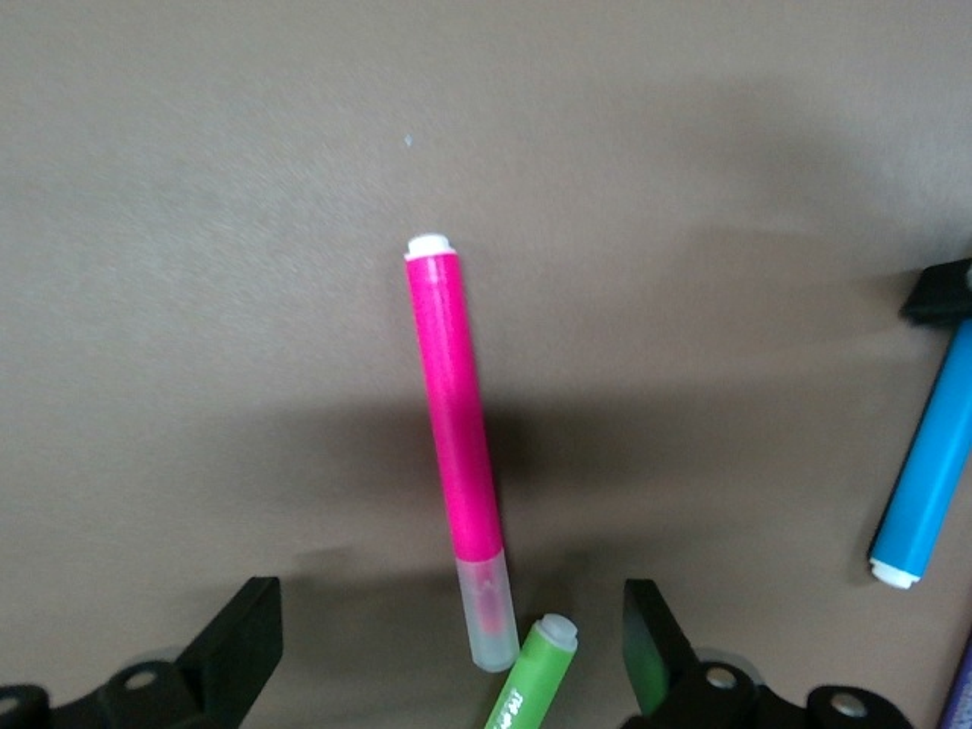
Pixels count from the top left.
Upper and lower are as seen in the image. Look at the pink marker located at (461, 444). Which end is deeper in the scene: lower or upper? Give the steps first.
Ends: upper (427, 235); lower (498, 671)
Axis, lower to upper (right, down, forward): [-0.15, -0.98, -0.14]
Result: Lower.

